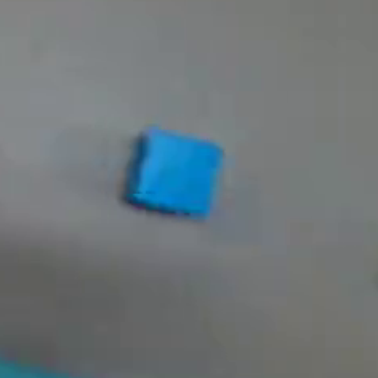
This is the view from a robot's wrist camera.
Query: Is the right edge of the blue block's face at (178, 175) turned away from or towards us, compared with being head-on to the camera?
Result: Away from us
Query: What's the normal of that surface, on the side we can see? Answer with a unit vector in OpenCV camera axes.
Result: (0.22, -0.02, -0.98)
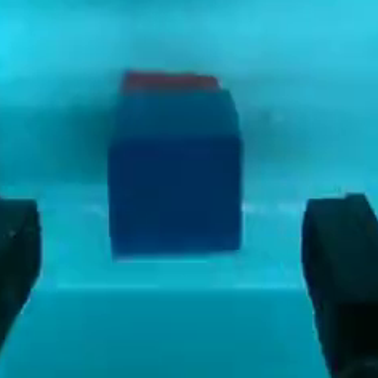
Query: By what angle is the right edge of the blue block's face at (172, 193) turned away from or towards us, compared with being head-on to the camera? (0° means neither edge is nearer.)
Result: Away from us by 1°
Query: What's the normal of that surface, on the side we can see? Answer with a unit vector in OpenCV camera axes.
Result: (0.04, 0.44, -0.90)
